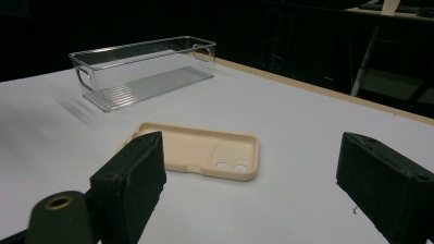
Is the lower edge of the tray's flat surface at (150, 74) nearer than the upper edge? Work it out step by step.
Normal (right, down, forward): (0.71, 0.42, -0.57)
Result: no
